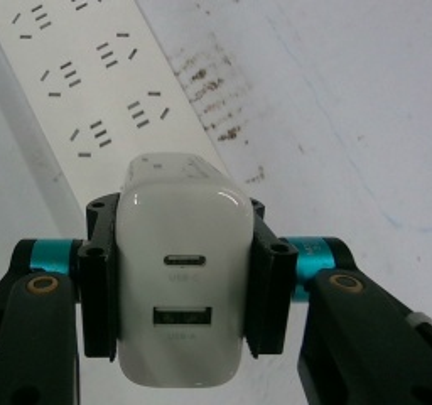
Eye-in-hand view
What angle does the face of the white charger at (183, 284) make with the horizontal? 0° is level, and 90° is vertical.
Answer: 18°
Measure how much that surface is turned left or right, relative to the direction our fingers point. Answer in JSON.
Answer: {"direction": "left", "degrees": 1}
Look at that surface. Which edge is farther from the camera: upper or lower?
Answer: the lower edge
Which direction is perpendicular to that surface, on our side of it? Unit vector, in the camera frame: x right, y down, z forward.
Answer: [0.21, 0.23, -0.95]
